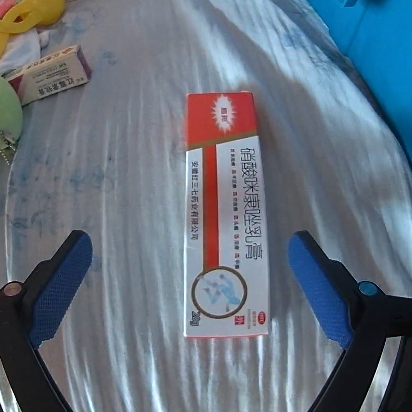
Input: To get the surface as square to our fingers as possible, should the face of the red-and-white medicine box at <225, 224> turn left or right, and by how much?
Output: Turn it right by 5 degrees
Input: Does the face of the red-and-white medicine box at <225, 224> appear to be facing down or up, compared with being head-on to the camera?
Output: Up
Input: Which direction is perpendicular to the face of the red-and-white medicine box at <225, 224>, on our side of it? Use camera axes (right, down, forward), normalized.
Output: x=-0.01, y=-0.22, z=-0.98
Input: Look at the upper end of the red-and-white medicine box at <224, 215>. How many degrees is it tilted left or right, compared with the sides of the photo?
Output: Left by 1 degree
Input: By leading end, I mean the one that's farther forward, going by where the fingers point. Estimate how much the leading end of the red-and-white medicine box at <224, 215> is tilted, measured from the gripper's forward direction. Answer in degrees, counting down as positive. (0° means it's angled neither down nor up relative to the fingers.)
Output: -53
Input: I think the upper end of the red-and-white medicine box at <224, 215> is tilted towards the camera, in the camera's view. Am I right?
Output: No
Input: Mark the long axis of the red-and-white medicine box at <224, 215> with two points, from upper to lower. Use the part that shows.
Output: <219, 91> and <223, 338>
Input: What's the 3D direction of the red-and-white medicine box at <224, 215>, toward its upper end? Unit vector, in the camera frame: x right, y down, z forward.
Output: x=0.00, y=-0.98, z=0.21
